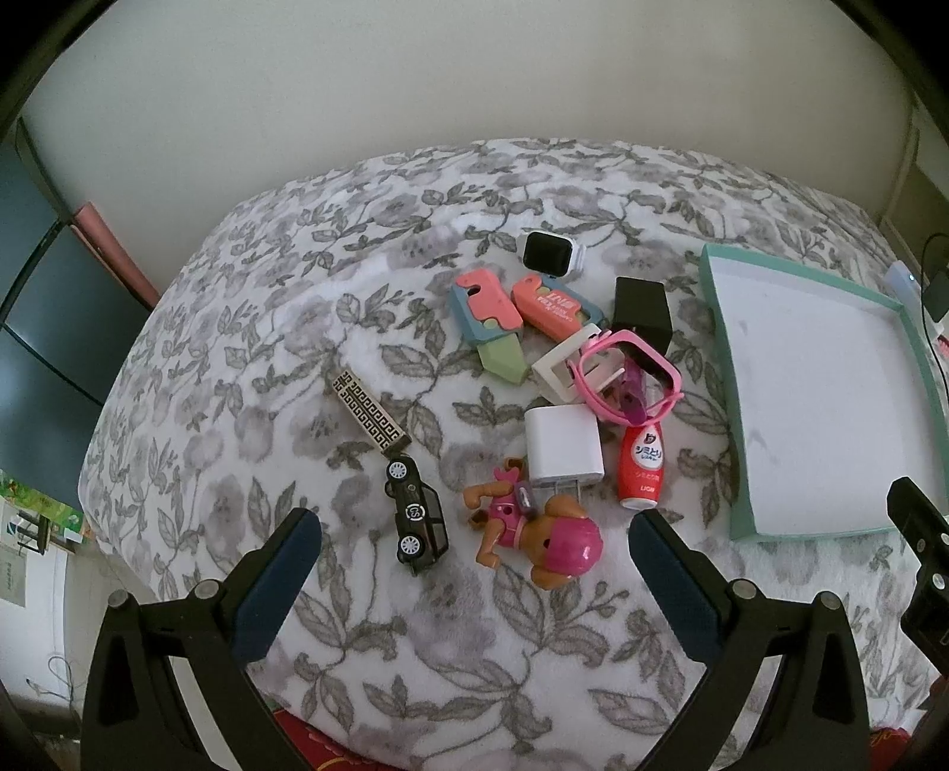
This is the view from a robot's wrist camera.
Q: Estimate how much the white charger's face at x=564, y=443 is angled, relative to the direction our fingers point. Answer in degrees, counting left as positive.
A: 12
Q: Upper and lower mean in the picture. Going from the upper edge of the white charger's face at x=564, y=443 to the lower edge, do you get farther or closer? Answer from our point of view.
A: closer
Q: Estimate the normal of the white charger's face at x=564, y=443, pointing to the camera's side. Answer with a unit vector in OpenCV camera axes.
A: [-0.14, -0.47, -0.87]
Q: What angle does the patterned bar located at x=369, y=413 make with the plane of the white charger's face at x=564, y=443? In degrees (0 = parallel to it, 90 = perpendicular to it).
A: 4°
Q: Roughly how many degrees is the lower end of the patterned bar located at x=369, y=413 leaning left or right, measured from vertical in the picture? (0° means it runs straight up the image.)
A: right by 39°
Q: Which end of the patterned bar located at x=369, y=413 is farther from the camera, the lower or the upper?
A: the upper end
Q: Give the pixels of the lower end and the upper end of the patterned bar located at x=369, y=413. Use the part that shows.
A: x=400, y=451 and x=338, y=375
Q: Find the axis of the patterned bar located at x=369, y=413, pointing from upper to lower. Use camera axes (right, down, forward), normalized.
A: [0.65, 0.57, -0.49]
